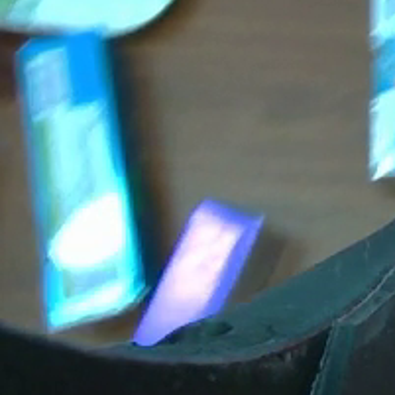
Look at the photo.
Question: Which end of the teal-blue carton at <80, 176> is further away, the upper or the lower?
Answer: The upper end

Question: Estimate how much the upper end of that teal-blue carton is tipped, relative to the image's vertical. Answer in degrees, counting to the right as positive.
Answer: -9

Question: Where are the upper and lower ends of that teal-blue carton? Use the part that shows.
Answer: <58, 33> and <102, 319>

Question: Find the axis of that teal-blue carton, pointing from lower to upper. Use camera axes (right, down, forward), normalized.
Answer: [-0.19, -0.92, 0.34]

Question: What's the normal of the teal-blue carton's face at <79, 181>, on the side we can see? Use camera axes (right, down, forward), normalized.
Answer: [-0.37, -0.26, -0.89]

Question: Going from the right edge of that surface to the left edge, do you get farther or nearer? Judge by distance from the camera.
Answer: Farther

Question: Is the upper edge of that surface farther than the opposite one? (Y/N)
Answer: Y

